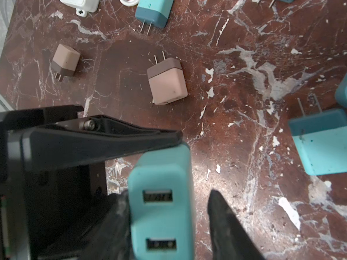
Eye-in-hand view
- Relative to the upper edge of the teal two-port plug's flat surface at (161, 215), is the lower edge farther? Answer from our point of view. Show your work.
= Normal (right, down, forward): x=-0.09, y=0.19, z=-0.98
Result: Yes.
